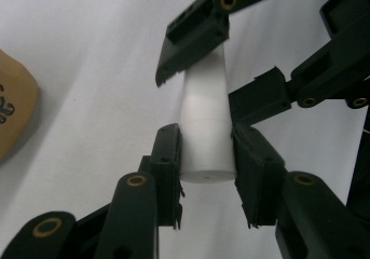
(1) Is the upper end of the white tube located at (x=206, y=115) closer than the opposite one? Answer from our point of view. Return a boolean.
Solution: False
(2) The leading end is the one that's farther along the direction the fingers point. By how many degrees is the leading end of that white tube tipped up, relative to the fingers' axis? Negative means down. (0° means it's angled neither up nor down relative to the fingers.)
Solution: 47
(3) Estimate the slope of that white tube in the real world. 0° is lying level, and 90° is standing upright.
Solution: 14 deg
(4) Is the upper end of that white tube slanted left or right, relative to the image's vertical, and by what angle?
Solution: 1 deg left
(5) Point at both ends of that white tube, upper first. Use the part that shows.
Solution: (x=205, y=45) and (x=207, y=183)
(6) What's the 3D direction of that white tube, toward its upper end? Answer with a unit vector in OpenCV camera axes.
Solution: x=0.03, y=-0.90, z=0.43
